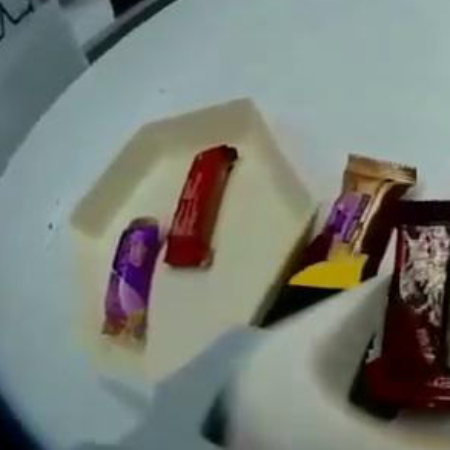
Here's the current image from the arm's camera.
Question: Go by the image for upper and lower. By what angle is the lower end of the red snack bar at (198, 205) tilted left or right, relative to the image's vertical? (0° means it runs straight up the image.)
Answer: left by 15 deg

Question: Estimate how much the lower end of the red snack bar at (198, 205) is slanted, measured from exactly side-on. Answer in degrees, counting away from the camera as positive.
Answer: -26

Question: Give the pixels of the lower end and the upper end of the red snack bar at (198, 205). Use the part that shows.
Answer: (184, 271) and (218, 140)

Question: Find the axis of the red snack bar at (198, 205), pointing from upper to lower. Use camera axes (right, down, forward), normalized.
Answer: x=-0.22, y=0.89, z=-0.40

